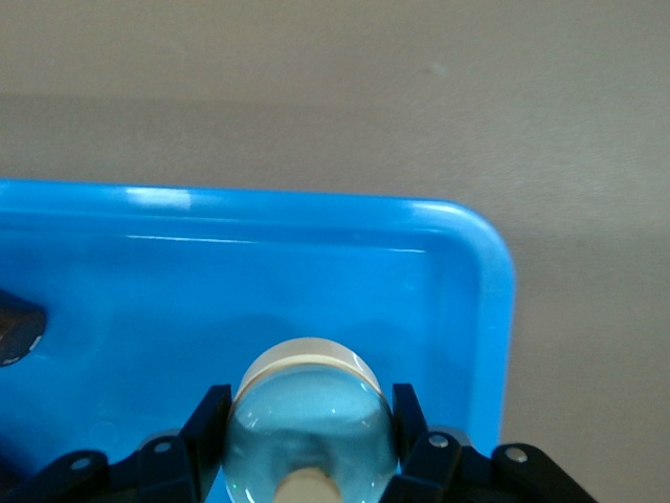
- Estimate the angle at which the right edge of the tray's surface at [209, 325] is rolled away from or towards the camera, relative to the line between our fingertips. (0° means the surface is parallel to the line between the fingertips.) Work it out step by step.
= Normal (right, down, forward): [-0.04, 0.11, -0.99]
Line between the fingertips: [1.00, -0.01, 0.00]
Result: Towards the camera by 3°.
